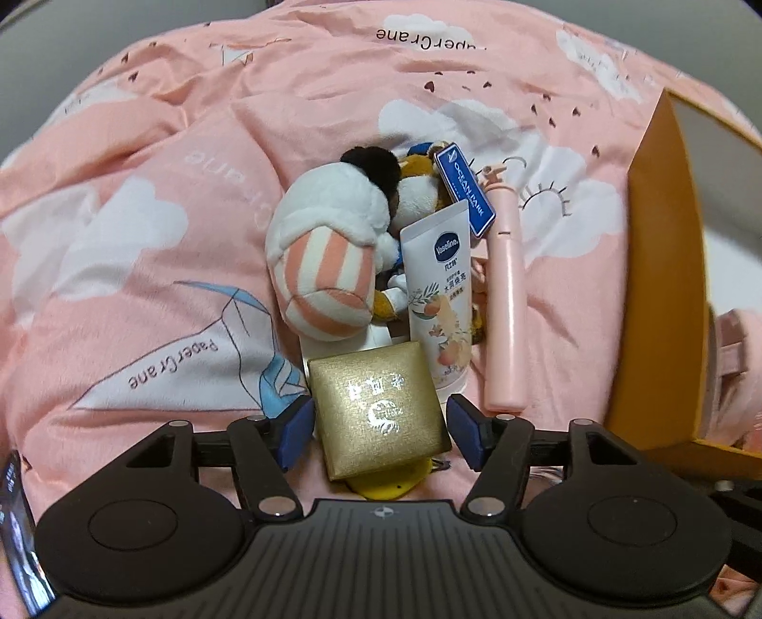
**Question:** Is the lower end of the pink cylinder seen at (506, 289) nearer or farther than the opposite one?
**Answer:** Nearer.

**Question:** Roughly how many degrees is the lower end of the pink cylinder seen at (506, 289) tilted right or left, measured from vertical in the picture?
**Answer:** 1 degree right.

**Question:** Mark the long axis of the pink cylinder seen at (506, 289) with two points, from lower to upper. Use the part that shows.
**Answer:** (503, 415) and (499, 165)

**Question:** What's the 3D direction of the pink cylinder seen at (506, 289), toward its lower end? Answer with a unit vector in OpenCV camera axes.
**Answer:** (-0.11, 0.95, -0.31)

